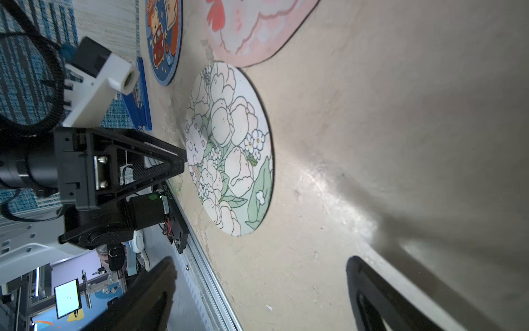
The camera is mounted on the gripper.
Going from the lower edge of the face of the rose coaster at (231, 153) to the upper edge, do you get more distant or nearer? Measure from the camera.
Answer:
nearer
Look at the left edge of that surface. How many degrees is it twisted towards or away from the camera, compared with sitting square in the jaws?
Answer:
away by 47 degrees
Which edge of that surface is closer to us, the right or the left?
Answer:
right
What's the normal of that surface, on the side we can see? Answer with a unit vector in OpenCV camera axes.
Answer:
(-0.73, 0.15, -0.67)
